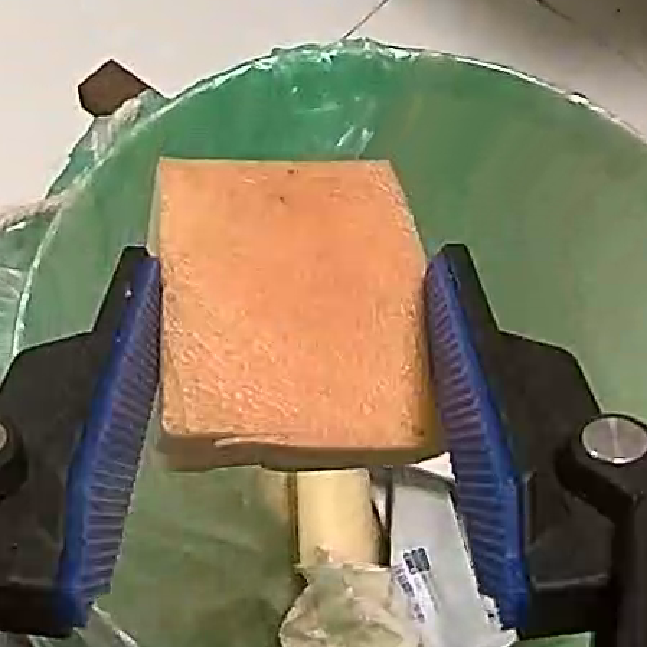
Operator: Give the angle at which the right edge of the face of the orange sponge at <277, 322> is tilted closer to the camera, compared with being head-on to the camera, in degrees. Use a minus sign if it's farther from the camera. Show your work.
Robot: Normal (right, down, forward): (0.11, -0.48, -0.87)
Result: -5
